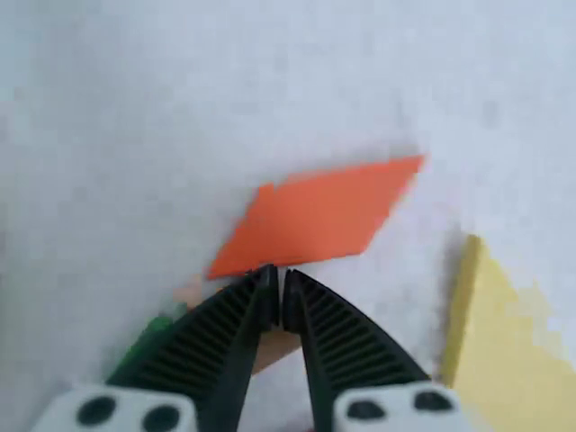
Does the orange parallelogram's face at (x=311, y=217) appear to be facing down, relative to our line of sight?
Yes
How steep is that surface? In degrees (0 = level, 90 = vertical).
1°
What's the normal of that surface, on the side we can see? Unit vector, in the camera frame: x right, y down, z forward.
(-0.04, 0.16, -0.99)
